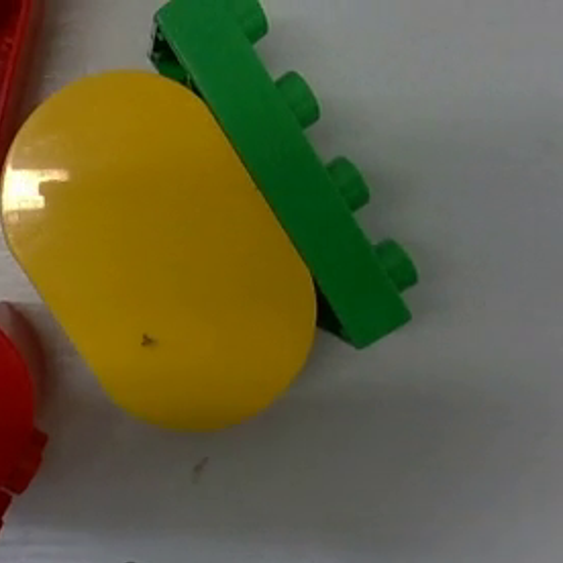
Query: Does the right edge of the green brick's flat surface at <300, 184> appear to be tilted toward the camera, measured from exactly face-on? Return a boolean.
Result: false
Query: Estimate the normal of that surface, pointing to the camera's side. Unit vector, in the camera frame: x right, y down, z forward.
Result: (0.22, 0.04, -0.98)
